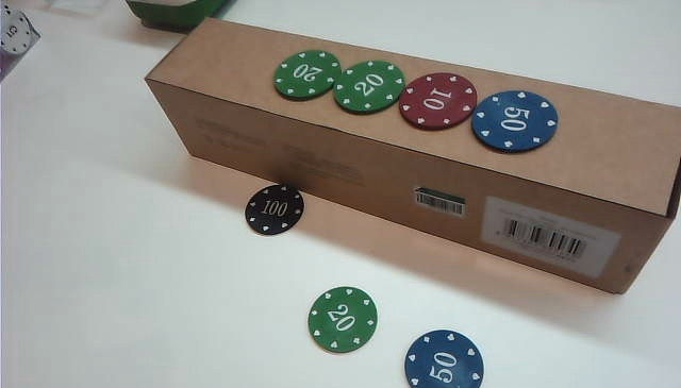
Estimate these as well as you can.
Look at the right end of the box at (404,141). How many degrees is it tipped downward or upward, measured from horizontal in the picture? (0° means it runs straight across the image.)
Down by 17°
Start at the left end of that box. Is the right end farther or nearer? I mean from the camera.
Nearer
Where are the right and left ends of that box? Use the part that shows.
(672,221) and (148,63)
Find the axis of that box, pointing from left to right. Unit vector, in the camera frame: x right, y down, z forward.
(0.86, 0.31, -0.40)
